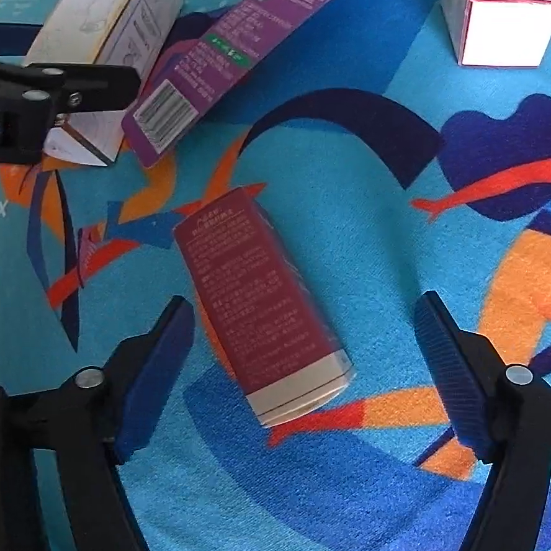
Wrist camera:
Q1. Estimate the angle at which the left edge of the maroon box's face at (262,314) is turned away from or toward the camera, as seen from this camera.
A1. Away by 18 degrees

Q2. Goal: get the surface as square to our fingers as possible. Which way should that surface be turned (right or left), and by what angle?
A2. Turn it right by 15 degrees

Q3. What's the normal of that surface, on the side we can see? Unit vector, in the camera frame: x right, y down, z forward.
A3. [-0.28, -0.14, -0.95]

